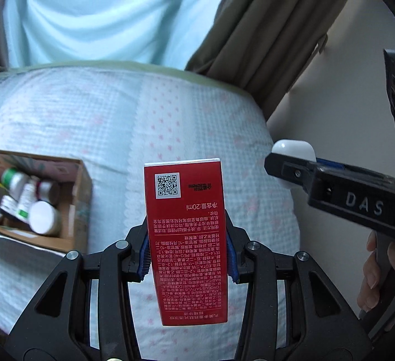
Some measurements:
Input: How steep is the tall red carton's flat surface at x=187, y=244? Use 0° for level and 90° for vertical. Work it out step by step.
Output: Normal (right, down, forward): [0.08, -0.08, -0.99]
Up: [0.33, -0.39, -0.86]
Result: 24 degrees.
